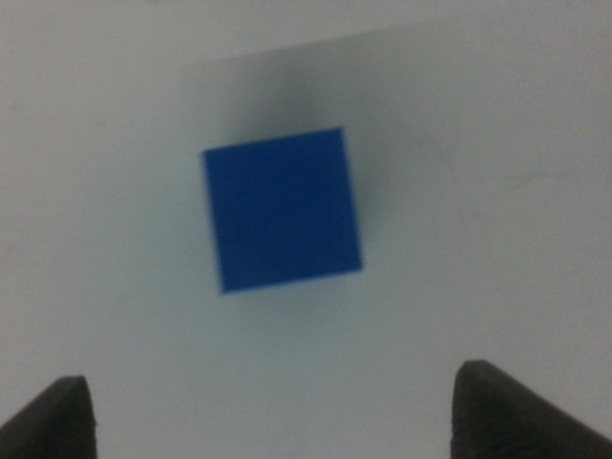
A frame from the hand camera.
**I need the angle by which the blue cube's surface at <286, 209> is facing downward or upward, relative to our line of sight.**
Up by 5°.

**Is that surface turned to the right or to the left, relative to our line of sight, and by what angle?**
Right by 3°.

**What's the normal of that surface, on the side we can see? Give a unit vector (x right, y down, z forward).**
x=0.07, y=-0.06, z=-1.00

